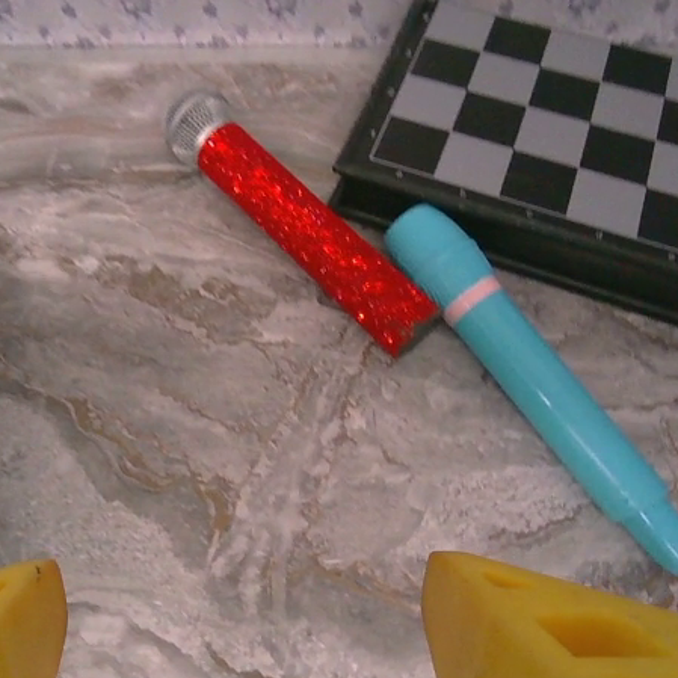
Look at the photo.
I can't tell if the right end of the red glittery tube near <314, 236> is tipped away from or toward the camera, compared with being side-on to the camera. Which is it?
Toward the camera.
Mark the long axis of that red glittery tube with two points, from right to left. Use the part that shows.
<418, 336> and <208, 133>
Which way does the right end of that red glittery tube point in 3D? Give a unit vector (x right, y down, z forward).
[0.68, 0.71, -0.20]
